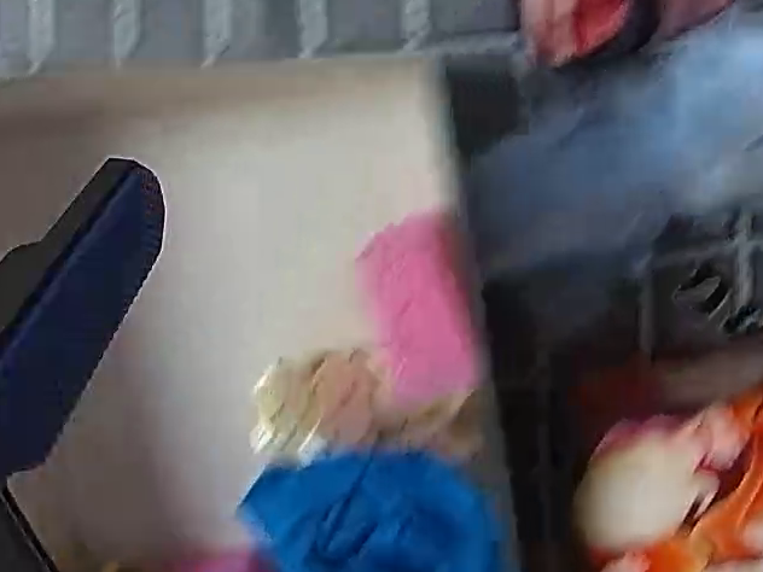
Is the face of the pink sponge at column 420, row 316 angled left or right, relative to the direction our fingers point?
Left
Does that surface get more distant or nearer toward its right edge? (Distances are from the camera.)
Nearer
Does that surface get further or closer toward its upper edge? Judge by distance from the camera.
Closer
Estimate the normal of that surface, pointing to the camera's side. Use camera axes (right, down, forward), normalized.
[-0.24, 0.22, -0.95]
